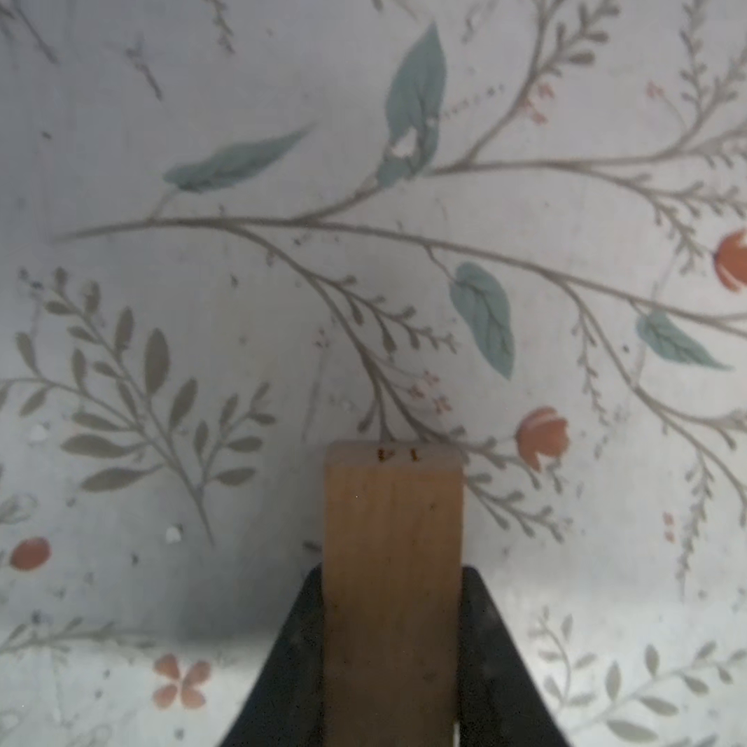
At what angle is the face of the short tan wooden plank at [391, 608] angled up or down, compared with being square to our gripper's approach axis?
Up by 22°.
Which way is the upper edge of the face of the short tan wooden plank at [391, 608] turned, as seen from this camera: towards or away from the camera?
Towards.
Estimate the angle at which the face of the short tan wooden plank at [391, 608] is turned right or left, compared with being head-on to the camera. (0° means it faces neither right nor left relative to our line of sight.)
Right by 3°.
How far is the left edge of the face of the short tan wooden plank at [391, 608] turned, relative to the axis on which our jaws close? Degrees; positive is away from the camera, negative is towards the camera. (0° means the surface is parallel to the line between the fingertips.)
-2
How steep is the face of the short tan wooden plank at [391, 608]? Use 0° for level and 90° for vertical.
2°.
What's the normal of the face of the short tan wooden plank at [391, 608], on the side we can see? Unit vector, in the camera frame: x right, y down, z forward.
(0.01, 0.16, -0.99)
